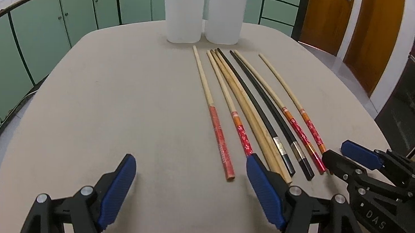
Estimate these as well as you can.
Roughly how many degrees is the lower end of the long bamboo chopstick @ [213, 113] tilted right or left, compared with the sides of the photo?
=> right by 16°
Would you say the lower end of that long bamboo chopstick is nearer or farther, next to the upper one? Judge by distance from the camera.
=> nearer
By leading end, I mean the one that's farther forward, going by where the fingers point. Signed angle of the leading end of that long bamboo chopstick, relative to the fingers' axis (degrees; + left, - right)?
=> 7
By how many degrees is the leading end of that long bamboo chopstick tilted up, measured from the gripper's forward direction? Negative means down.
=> 29
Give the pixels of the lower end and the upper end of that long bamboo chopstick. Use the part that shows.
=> [231, 181] and [193, 45]
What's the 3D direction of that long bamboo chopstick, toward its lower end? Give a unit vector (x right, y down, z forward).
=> (0.17, 0.72, -0.68)
